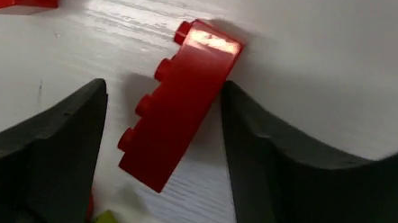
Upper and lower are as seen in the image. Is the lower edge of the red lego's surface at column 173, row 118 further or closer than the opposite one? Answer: further
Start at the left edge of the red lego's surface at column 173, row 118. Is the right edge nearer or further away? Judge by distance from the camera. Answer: nearer
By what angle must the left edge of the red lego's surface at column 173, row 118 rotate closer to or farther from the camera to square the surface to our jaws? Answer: turn it 13° closer to the camera
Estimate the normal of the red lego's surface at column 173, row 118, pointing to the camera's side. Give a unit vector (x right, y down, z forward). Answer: x=-0.17, y=0.25, z=-0.95
